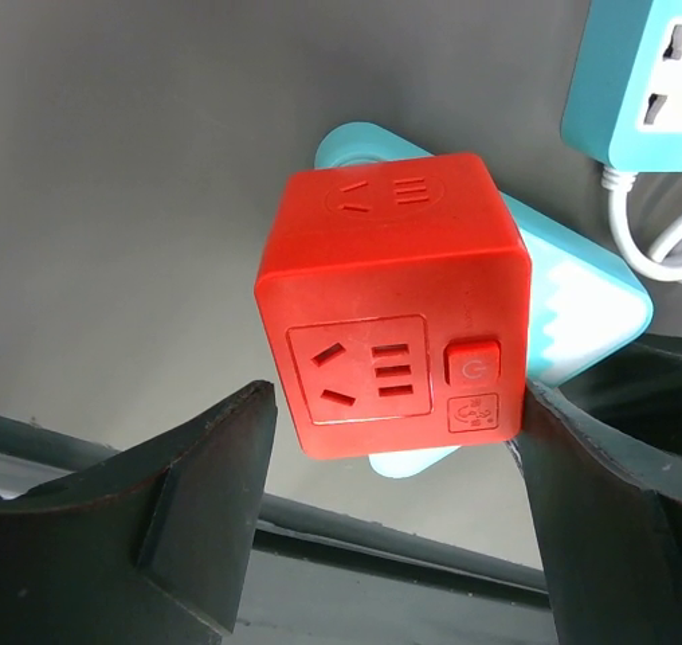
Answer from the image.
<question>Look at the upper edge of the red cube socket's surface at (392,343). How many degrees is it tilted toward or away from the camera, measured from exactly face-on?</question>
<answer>36 deg toward.</answer>
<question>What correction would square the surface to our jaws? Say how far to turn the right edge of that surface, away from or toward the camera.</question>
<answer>Turn it 4 deg toward the camera.</answer>
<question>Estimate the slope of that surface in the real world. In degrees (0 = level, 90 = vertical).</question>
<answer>12 deg.</answer>
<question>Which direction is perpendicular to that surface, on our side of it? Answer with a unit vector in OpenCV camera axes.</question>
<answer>x=-0.01, y=0.55, z=-0.83</answer>
